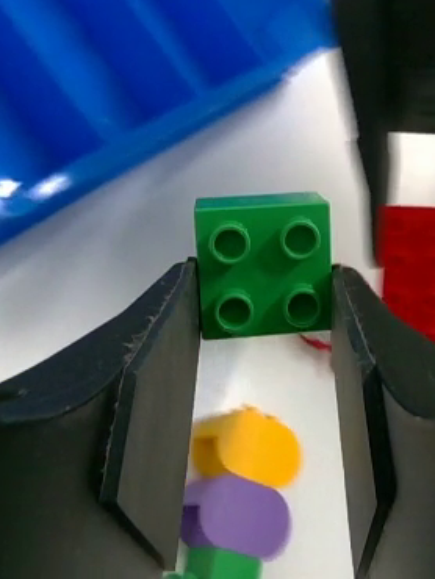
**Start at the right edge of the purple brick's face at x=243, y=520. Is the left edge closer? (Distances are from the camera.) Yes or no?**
yes

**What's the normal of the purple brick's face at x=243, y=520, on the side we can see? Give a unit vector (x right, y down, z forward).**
(0.54, -0.29, -0.79)

